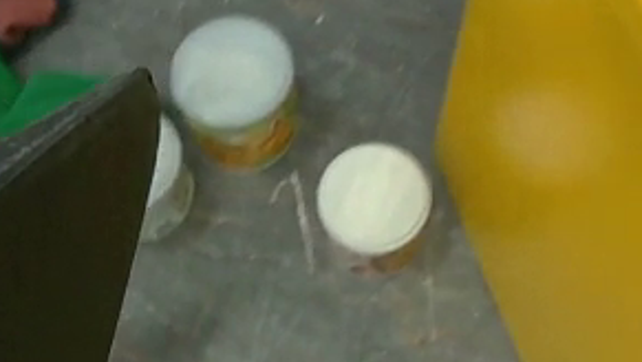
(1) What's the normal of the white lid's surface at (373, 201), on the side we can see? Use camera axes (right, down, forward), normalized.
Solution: [-0.05, -0.34, -0.94]
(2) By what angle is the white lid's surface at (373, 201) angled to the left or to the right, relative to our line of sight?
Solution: 0°
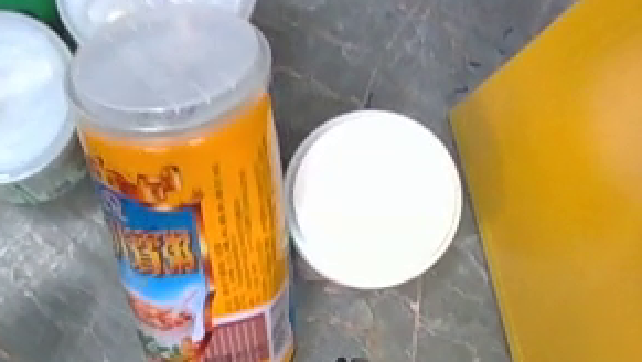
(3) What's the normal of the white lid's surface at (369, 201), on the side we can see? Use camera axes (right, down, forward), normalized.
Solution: [0.12, -0.18, -0.98]
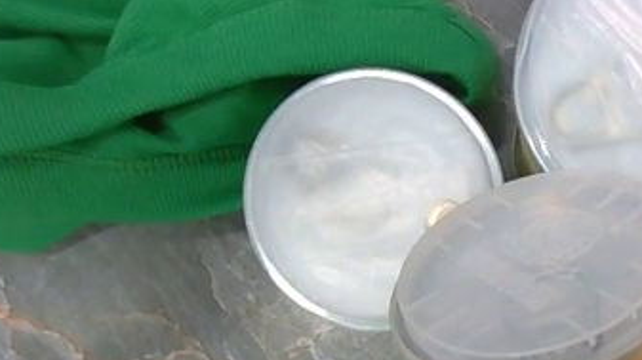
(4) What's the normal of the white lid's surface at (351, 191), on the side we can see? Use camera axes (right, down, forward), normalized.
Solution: [-0.26, -0.21, -0.94]
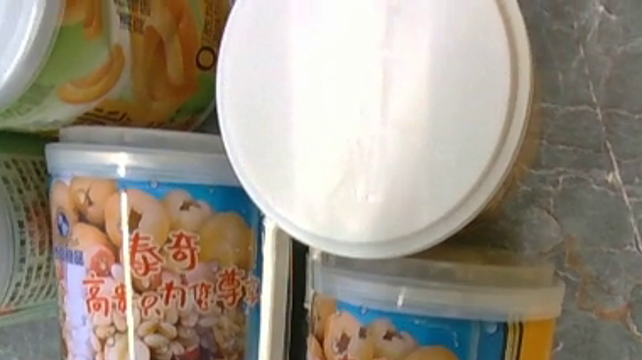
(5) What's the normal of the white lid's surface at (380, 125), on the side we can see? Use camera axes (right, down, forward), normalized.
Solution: [-0.36, -0.02, -0.93]
